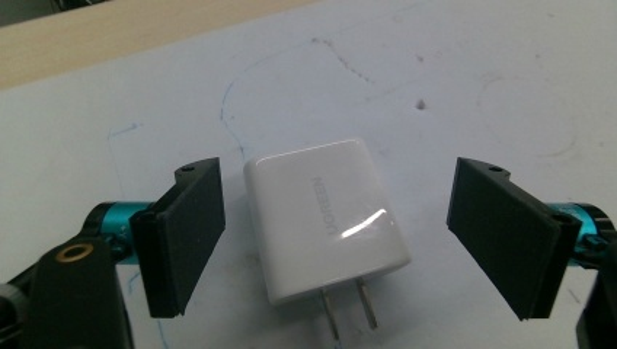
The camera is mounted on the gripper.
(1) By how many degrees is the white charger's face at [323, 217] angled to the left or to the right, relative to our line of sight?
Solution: right by 5°
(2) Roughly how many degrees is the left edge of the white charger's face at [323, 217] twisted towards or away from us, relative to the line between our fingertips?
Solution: towards by 3°
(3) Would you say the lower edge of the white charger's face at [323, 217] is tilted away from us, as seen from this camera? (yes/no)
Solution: no
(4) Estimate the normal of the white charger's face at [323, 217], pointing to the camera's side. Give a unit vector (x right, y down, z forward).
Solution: x=0.05, y=-0.42, z=-0.91
